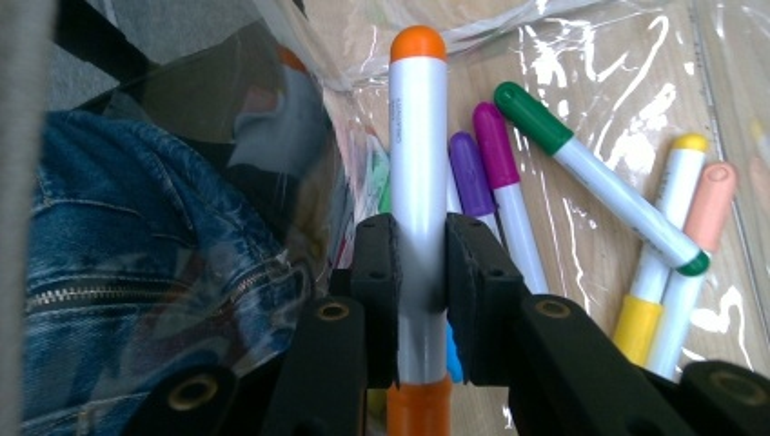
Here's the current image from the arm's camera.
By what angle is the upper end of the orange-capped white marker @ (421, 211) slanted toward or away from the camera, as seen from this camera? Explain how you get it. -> Ends: upper (416, 26); lower (426, 395)
Axis, lower to upper (right, down, forward): (-0.02, -1.00, 0.03)
Result: Away by 3°
